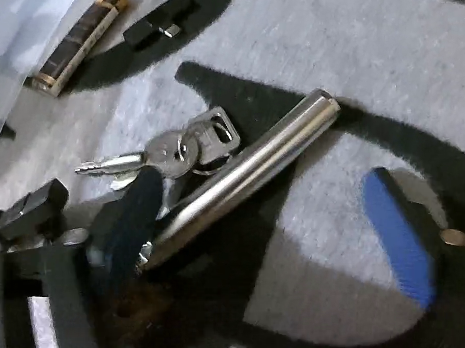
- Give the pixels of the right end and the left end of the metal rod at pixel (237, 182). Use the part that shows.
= (333, 97) and (138, 262)
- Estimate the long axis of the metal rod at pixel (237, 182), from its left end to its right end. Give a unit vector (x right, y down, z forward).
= [0.75, -0.65, 0.13]
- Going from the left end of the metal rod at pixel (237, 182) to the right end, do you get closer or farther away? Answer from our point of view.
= Farther away.
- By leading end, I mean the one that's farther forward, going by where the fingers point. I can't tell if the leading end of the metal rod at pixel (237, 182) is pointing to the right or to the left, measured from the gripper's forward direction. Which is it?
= Right.
